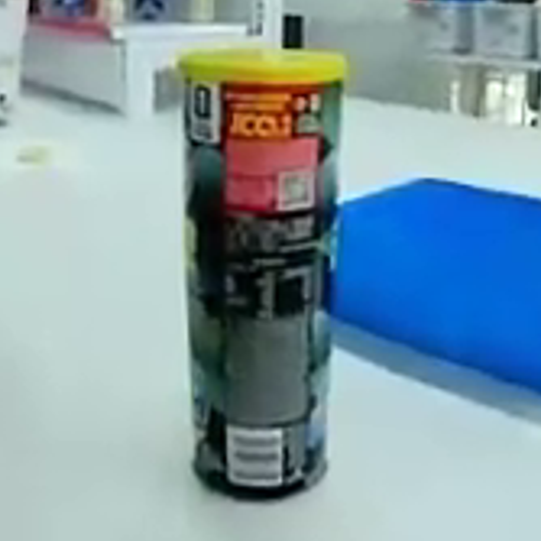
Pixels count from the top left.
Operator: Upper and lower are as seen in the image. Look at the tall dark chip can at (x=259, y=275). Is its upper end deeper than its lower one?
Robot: Nope.
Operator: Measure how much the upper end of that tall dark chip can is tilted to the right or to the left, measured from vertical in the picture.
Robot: To the left by 1 deg.
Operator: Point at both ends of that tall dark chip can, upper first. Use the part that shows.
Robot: (x=258, y=50) and (x=265, y=497)
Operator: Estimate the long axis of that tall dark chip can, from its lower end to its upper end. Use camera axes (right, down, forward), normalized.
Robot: x=-0.01, y=-0.91, z=-0.42
